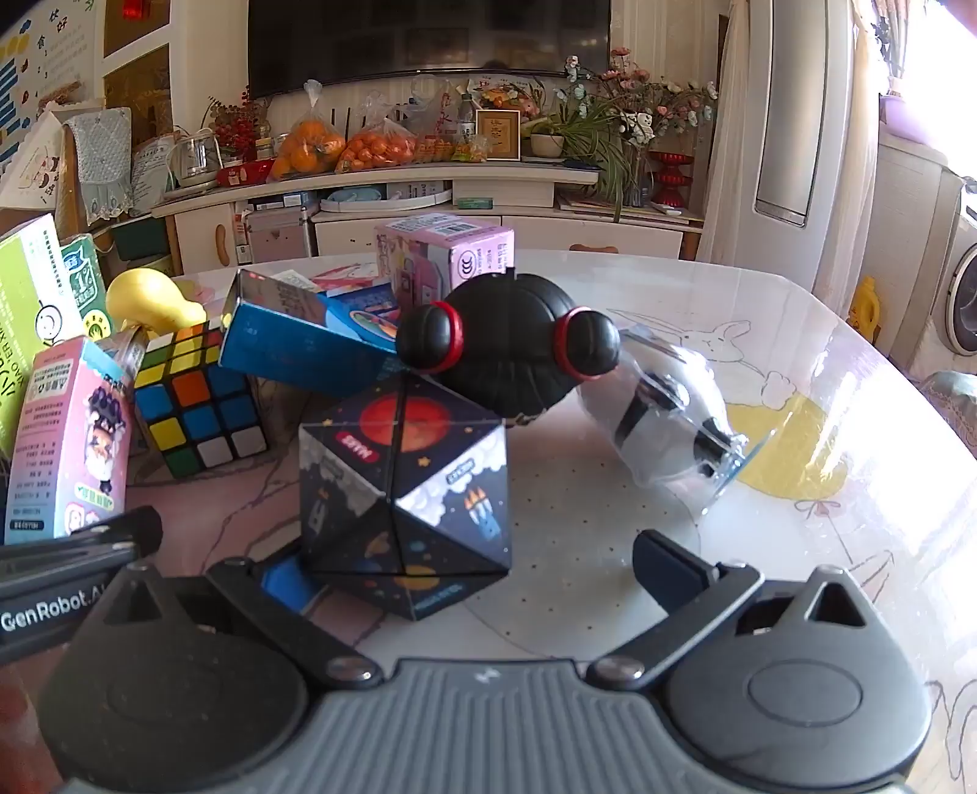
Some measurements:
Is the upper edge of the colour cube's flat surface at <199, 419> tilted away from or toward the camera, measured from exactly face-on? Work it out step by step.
Normal (right, down, forward): [0.44, 0.50, -0.75]
Result: Toward the camera.
